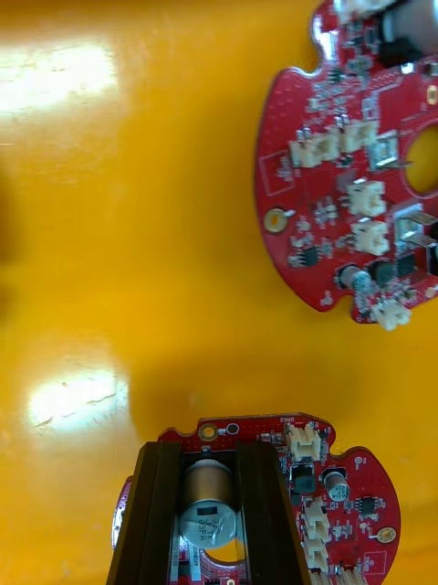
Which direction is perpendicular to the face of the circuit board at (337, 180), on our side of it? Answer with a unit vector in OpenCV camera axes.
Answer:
(0.30, 0.36, -0.88)
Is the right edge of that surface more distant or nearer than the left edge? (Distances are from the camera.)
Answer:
more distant
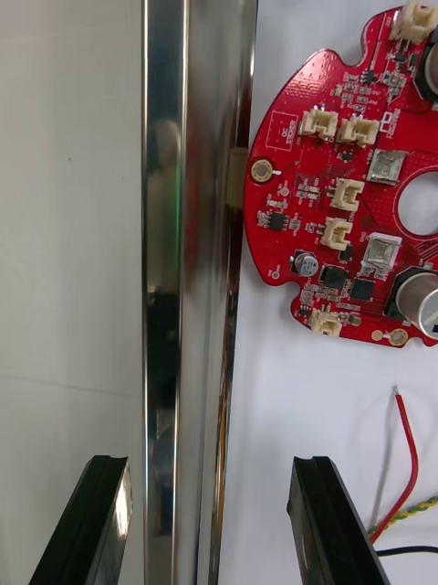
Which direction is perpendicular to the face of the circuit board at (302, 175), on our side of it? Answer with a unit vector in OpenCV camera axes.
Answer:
(-0.02, 0.31, -0.95)
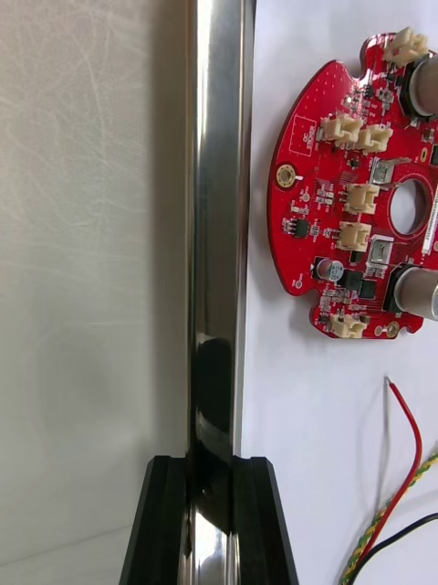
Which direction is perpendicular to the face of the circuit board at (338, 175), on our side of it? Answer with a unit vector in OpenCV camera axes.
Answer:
(0.32, 0.20, -0.93)
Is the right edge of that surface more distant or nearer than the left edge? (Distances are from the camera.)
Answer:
more distant
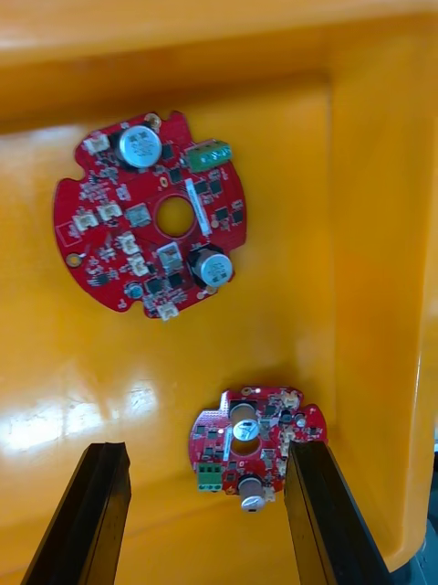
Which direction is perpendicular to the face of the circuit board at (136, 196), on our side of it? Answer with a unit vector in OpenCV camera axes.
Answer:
(0.40, 0.30, -0.86)
